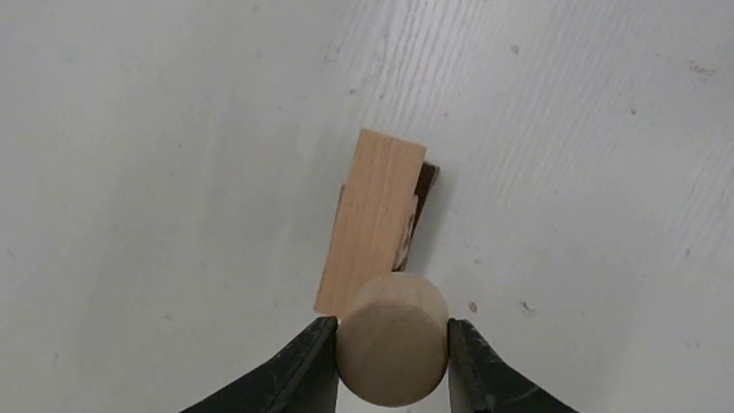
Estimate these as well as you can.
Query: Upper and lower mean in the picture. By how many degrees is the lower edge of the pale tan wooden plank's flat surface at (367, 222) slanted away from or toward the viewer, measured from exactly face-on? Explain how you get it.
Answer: Normal (right, down, forward): (-0.19, 0.07, -0.98)
Result: away by 6°
